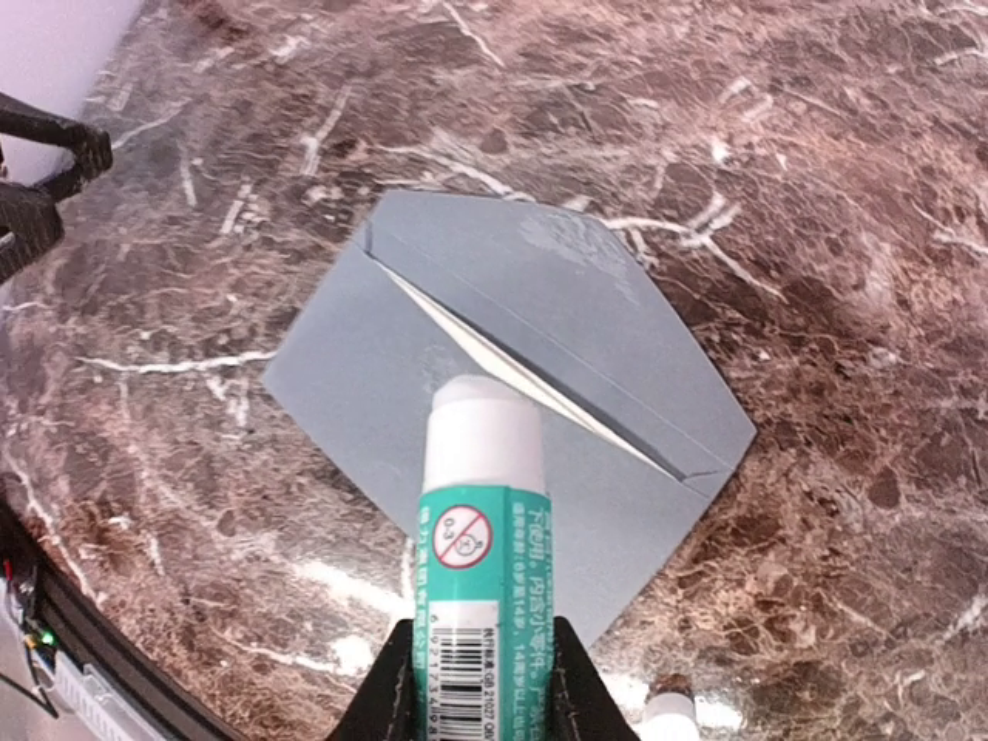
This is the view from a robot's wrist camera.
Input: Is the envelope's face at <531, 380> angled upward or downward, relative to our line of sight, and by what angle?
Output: Upward by 10°
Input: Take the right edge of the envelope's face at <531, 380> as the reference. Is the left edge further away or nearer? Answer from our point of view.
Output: Further away
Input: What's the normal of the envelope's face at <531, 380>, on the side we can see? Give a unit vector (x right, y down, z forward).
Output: (-0.28, -0.18, -0.94)
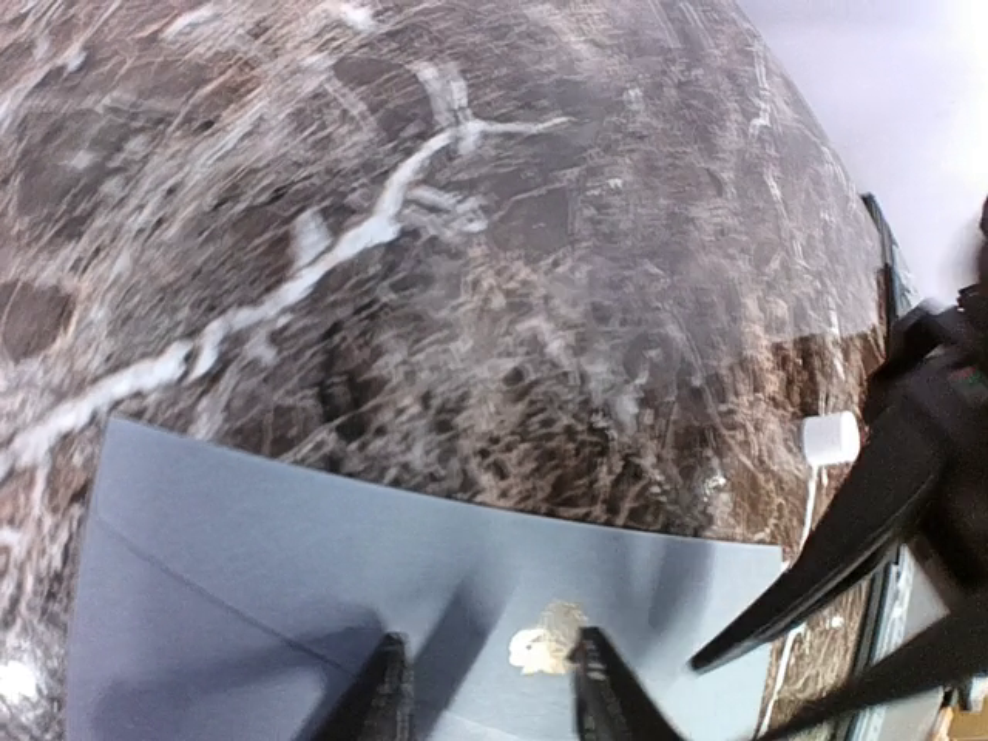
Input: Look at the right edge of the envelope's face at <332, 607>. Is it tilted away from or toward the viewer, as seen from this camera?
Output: Away from the viewer
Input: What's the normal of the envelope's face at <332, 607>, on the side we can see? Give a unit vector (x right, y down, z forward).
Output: (0.55, -0.22, -0.81)
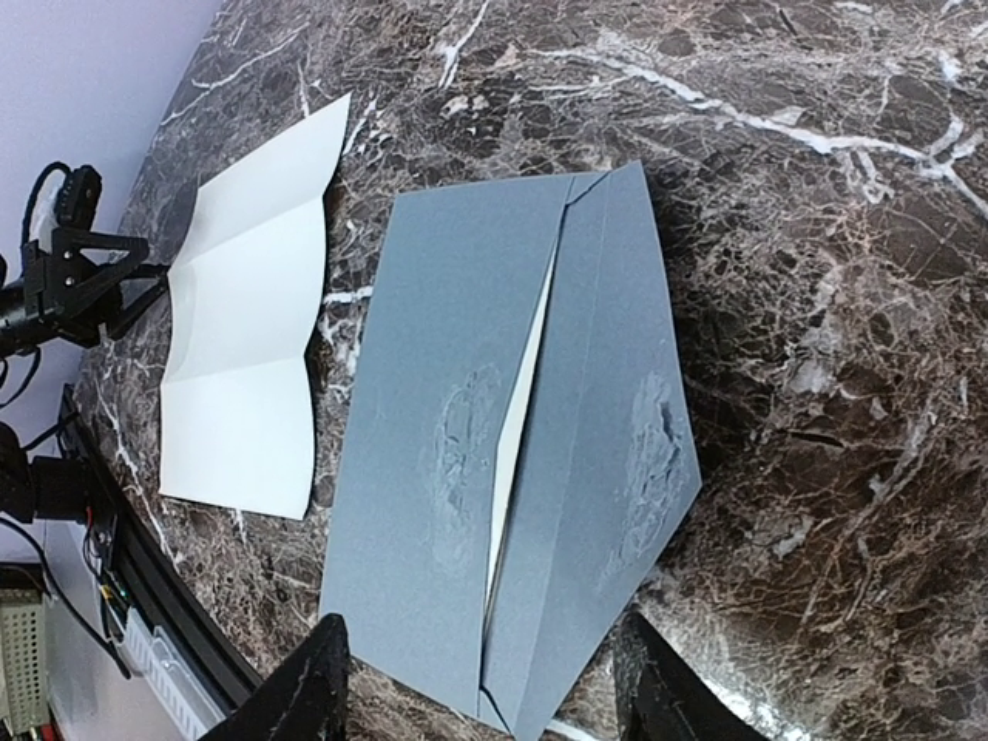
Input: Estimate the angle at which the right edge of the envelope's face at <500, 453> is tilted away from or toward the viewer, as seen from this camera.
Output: Toward the viewer by 29°
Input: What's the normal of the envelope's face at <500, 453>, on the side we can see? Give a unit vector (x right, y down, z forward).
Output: (-0.49, -0.18, -0.85)
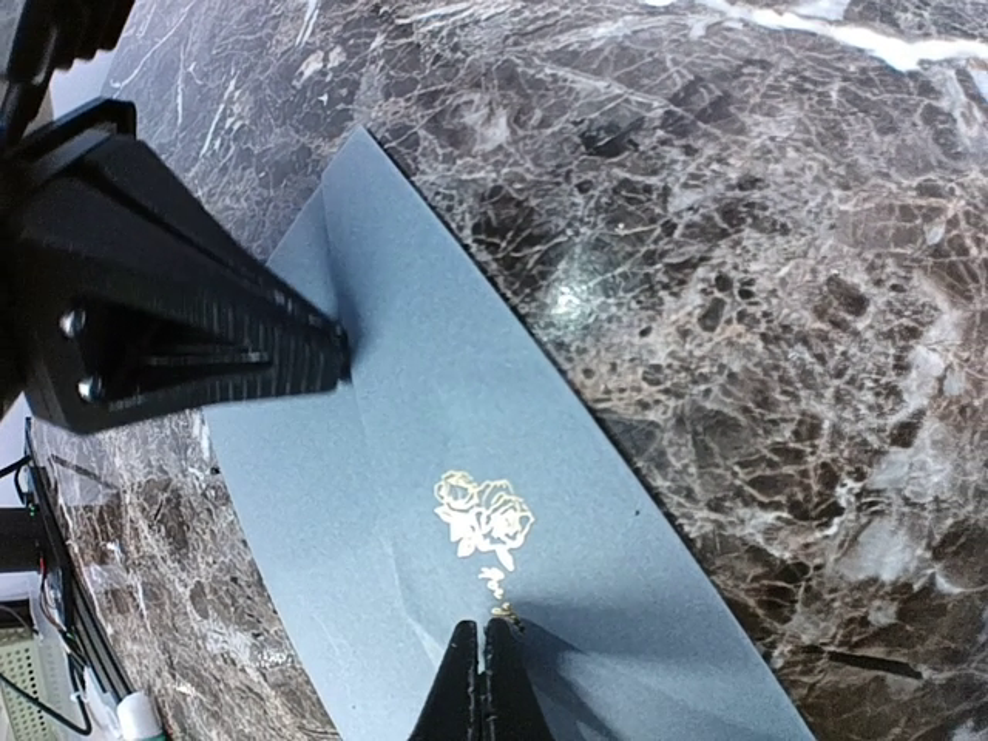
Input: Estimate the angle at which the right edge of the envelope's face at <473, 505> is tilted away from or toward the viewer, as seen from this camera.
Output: Toward the viewer by 36°
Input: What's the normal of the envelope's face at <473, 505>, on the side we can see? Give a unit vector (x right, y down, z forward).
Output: (-0.55, -0.08, -0.83)
